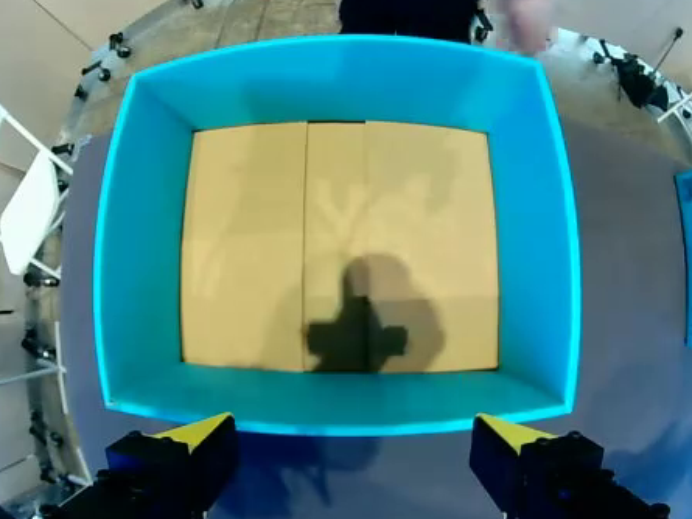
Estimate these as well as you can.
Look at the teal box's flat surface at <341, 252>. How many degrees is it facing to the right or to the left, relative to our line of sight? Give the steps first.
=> Normal (right, down, forward): [-0.02, -0.10, -0.99]
Result: 2 degrees left.
